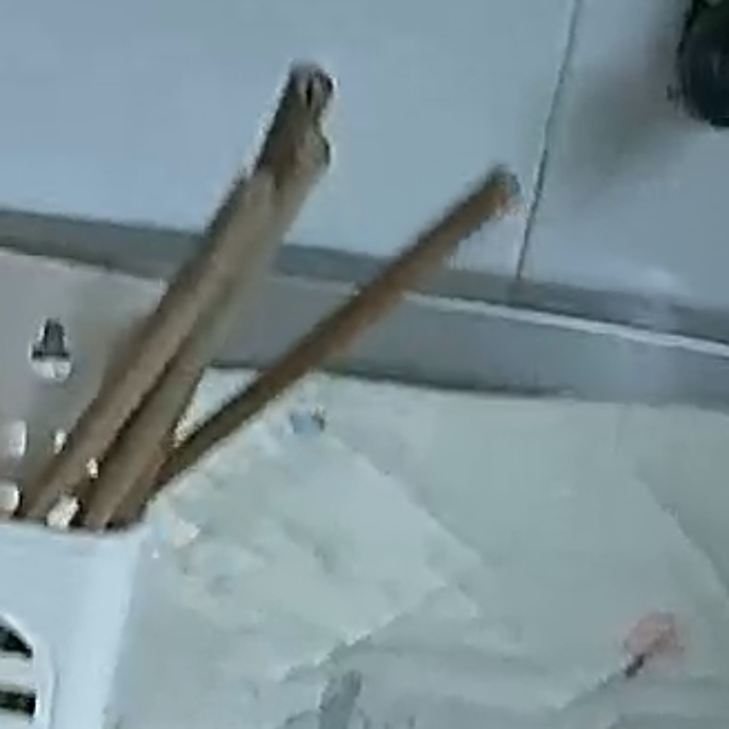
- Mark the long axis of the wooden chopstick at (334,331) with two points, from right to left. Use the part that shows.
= (513,176) and (152,484)
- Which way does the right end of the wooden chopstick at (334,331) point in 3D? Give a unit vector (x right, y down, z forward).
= [0.65, -0.51, -0.56]
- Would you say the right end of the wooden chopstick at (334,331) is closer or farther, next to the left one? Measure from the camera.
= Closer
